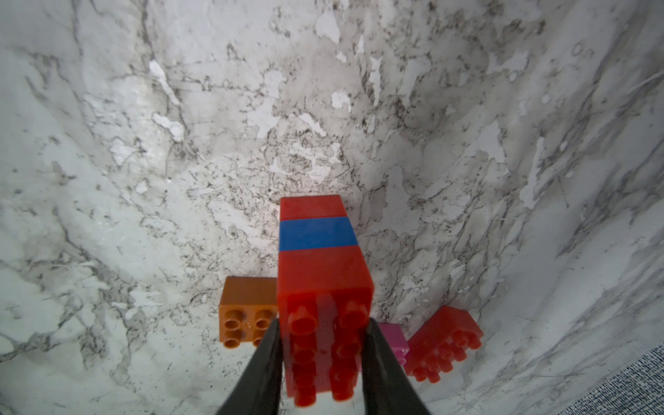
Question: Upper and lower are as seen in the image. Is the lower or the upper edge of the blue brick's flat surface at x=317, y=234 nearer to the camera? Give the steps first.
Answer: Normal (right, down, forward): [0.05, -0.85, -0.53]
Result: The lower edge.

